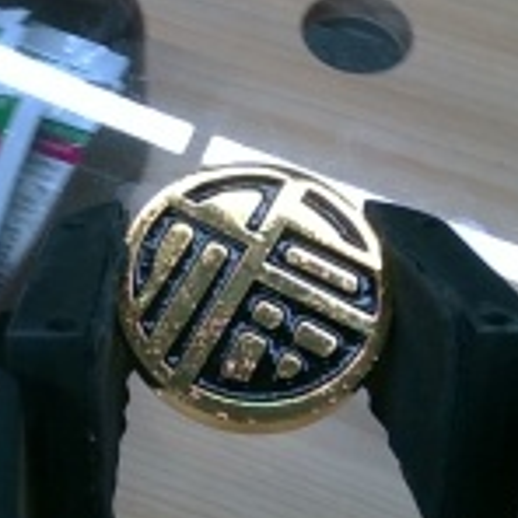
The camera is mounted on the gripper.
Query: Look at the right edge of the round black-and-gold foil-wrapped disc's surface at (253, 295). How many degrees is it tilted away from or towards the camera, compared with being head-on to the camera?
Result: 3 deg away from the camera.
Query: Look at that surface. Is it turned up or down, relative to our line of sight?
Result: Up.
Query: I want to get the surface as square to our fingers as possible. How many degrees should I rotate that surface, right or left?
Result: Turn it 4 deg right.
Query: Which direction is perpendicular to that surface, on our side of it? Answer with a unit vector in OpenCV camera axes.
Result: x=0.05, y=-0.31, z=-0.95
